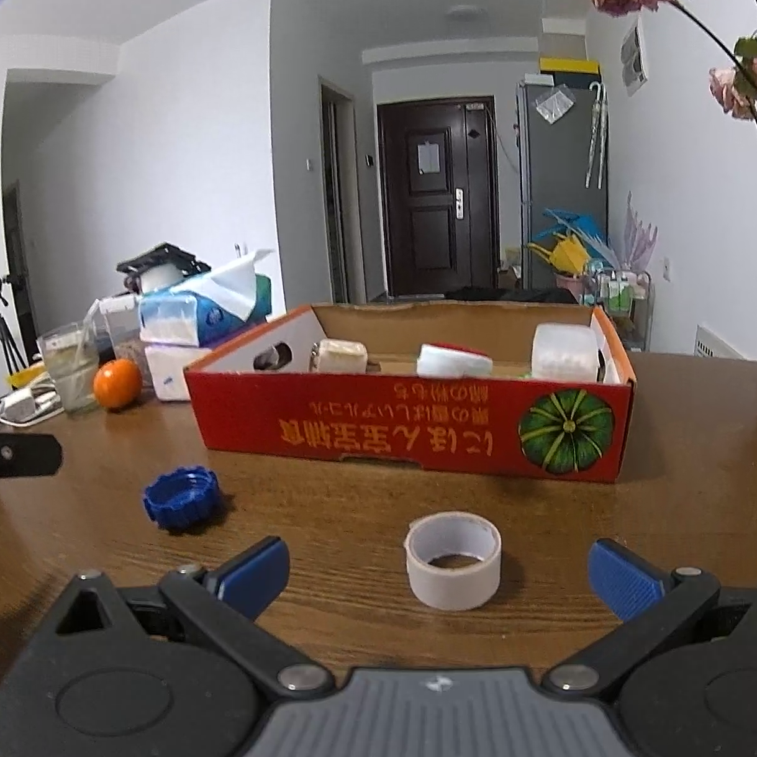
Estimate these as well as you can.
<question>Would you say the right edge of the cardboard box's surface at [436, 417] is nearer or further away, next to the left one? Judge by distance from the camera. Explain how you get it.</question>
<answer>Normal (right, down, forward): [-0.33, 0.41, -0.85]
Result: Nearer.</answer>
